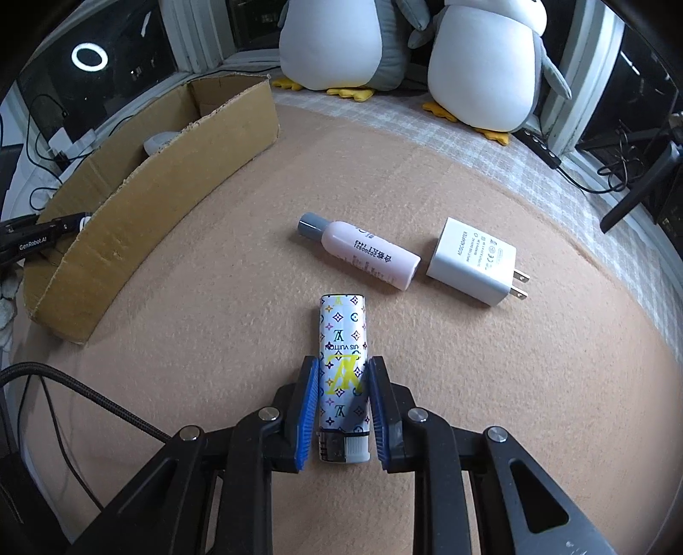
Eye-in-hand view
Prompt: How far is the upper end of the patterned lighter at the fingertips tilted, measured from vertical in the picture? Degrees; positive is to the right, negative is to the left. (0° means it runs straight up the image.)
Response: 0

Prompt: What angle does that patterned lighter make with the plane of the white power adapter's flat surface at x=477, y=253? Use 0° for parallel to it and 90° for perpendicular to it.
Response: 3°

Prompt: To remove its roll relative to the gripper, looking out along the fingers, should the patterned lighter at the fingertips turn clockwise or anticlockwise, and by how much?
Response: 0°

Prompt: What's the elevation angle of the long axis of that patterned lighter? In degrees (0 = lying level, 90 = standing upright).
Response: 3°

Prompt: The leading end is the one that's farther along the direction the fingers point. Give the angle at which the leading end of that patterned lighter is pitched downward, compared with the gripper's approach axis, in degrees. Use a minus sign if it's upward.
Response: -54

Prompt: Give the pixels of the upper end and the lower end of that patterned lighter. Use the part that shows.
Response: x=343, y=294 and x=343, y=463

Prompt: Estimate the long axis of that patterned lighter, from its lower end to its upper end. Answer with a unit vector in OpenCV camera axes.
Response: [0.00, -0.90, 0.43]

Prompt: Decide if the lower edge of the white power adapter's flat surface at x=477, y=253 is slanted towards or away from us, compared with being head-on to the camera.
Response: towards

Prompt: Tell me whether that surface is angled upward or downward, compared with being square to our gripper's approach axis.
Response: up

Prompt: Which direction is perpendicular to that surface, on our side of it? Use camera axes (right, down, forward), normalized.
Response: [-0.06, -0.47, -0.88]

